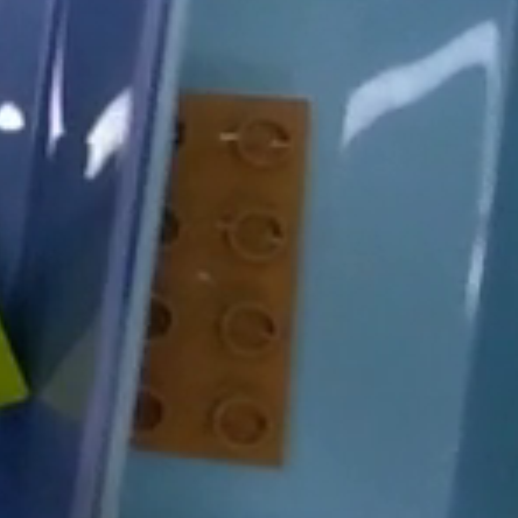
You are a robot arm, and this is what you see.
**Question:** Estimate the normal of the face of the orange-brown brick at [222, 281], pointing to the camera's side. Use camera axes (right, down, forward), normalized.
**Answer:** [0.36, 0.09, -0.93]

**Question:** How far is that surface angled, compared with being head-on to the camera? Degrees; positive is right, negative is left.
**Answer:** 20

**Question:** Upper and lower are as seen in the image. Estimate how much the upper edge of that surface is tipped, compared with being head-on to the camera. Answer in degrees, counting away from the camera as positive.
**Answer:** -7

